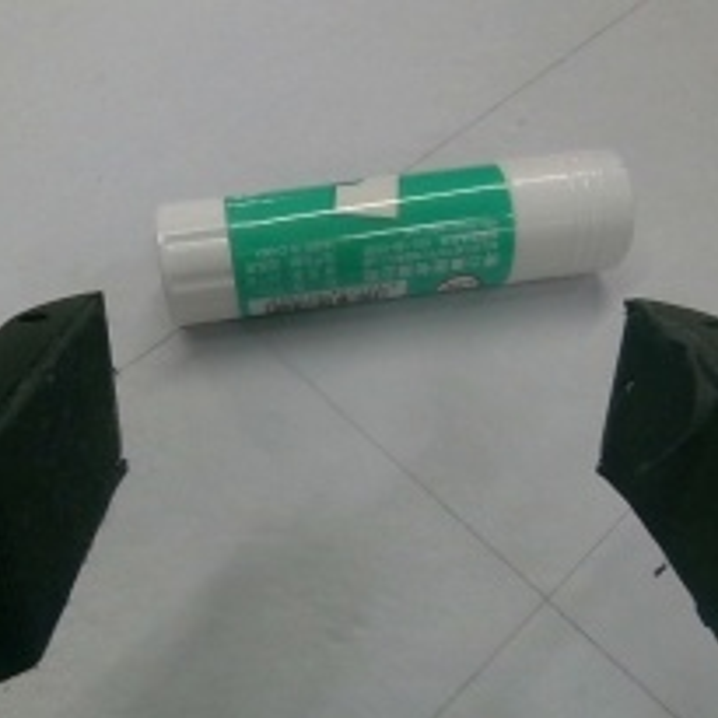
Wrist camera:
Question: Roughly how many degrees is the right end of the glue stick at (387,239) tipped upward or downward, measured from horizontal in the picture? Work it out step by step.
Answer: Ends: right (630,205); left (160,272)
Result: upward by 8 degrees

